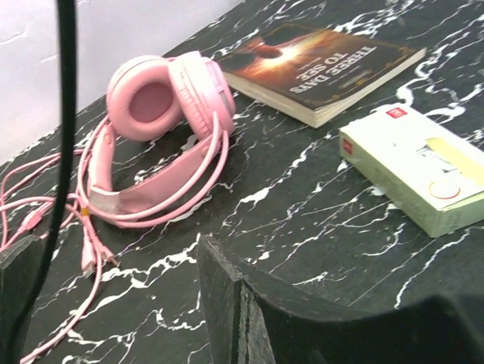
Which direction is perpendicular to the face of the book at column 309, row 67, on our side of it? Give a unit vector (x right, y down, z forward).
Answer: [-0.15, -0.72, -0.68]
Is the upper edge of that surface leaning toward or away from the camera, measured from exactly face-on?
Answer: Away
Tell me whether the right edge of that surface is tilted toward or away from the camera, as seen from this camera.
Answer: Toward
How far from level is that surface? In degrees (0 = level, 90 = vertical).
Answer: 4°
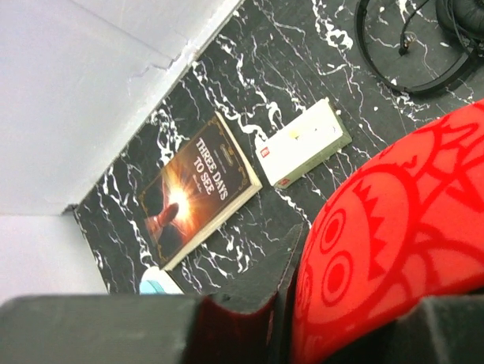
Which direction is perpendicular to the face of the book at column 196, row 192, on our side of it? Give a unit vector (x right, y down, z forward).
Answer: [-0.67, -0.18, -0.72]
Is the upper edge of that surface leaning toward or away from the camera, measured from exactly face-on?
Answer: Away
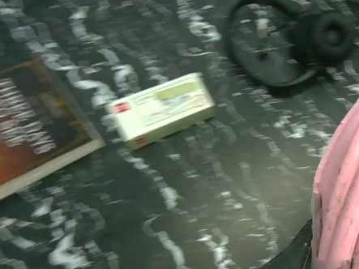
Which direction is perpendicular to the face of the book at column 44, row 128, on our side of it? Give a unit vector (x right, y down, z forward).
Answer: [-0.18, -0.44, -0.88]
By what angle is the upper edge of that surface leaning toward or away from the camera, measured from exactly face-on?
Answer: Away by 29°
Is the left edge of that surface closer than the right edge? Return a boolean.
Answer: False
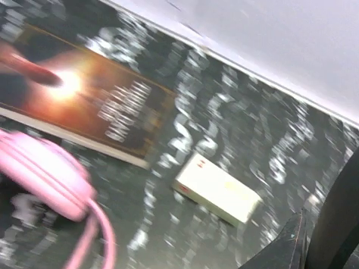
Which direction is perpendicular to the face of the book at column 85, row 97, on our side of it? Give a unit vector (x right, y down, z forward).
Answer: [0.25, -0.51, -0.82]
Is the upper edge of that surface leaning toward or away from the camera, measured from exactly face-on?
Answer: Away
